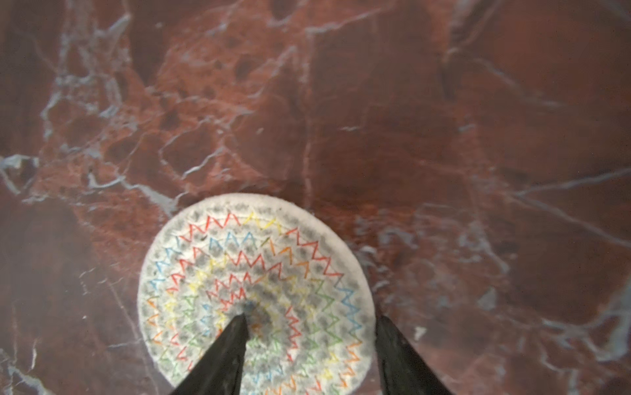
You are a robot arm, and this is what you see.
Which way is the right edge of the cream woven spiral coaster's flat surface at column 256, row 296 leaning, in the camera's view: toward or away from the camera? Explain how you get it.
Normal (right, down, forward): (-0.09, 0.18, -0.98)
Result: toward
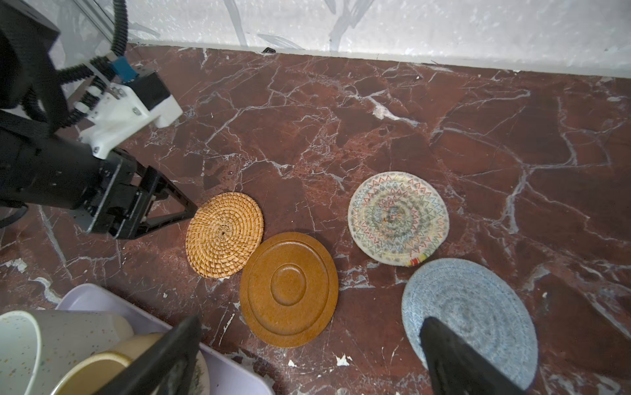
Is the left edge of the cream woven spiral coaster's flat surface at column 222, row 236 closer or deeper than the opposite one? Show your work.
Normal (right, down, forward): (-0.16, -0.41, -0.90)
Result: deeper
